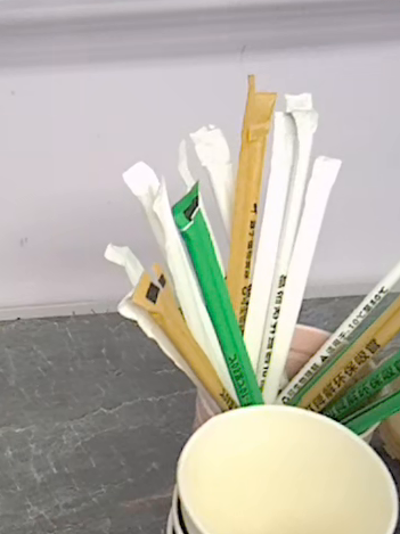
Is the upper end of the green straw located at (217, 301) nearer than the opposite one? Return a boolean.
True
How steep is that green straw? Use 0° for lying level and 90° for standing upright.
67°.
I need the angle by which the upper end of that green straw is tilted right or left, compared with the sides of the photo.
18° left.
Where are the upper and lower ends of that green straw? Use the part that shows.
(181, 191) and (251, 406)
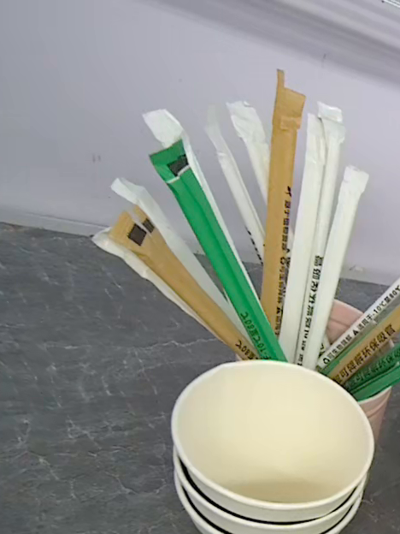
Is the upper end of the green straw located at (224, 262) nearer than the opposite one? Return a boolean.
True
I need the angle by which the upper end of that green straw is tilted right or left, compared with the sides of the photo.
28° left.
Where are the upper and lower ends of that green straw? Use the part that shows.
(162, 143) and (276, 361)
